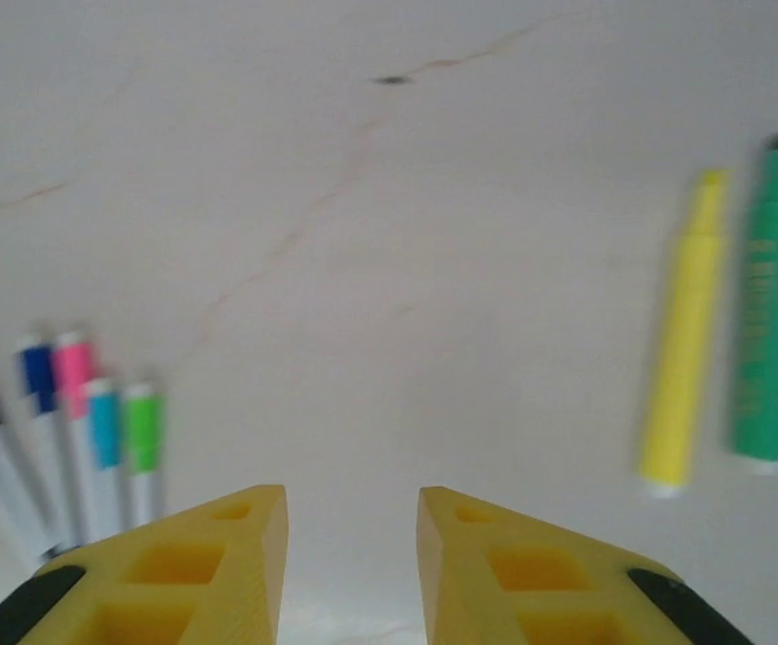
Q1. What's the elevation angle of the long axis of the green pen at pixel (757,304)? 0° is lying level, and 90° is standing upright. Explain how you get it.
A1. Ends: lower (751,466); upper (763,138)
Axis, upper to lower (right, down, forward): x=-0.07, y=1.00, z=-0.06
Up: x=-0.14, y=0.00, z=-0.99
Result: 4°

